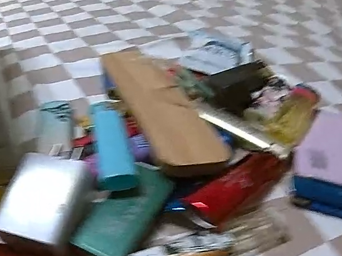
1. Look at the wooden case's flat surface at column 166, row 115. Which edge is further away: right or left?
Right.
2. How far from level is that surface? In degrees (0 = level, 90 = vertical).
6 degrees.
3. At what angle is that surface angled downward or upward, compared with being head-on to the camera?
60 degrees up.
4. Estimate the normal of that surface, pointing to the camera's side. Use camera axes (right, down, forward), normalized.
(0.10, -0.85, -0.52)
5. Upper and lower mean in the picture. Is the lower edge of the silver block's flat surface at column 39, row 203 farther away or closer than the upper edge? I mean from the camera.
Closer.
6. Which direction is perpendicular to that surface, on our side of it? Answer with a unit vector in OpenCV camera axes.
(0.06, -0.69, -0.72)
